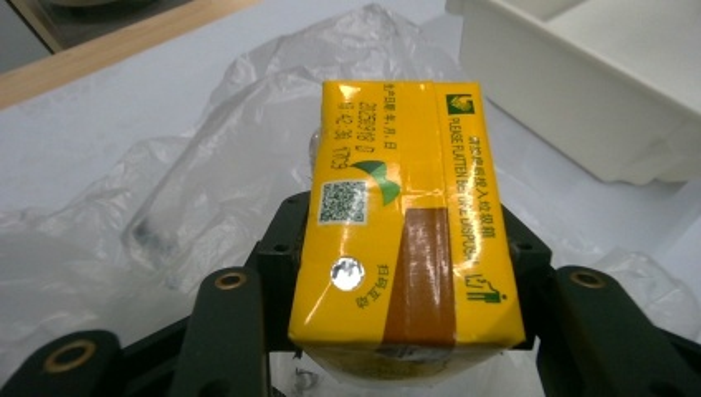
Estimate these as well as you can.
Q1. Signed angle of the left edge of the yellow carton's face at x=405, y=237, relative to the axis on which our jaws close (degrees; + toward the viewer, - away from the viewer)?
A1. -2

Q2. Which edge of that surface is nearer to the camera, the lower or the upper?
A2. the lower edge

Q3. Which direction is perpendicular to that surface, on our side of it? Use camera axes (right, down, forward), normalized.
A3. [-0.04, -0.49, -0.87]

